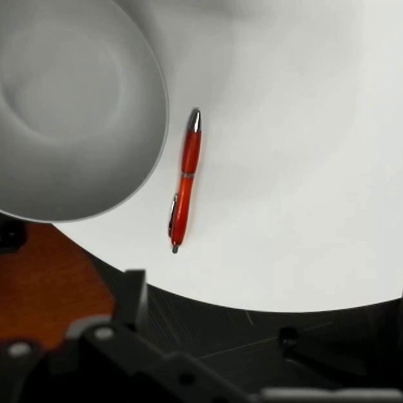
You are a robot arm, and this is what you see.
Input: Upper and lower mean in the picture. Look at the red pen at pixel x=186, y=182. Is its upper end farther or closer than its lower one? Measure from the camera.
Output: Closer.
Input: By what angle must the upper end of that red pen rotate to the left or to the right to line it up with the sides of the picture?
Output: Turn it to the left by 11 degrees.
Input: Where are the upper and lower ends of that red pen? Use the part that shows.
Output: x=199, y=108 and x=172, y=252
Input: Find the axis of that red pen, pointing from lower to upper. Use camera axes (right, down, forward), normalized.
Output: [0.18, -0.84, -0.50]
